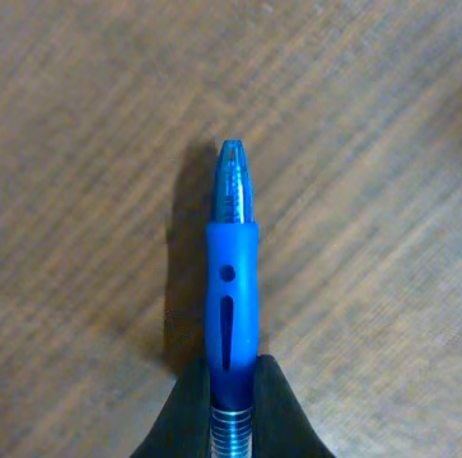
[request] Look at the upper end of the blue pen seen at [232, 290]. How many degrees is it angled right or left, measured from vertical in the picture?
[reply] 0 degrees
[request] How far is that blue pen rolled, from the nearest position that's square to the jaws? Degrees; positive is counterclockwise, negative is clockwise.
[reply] 1
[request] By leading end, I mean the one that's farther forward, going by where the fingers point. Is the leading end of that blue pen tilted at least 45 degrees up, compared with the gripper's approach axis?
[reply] yes
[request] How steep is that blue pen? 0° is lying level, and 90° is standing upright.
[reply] 8 degrees
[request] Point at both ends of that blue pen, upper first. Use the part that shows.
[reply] [231, 140] and [233, 456]
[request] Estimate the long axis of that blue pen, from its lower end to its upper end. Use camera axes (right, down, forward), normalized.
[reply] x=-0.01, y=-1.00, z=-0.02
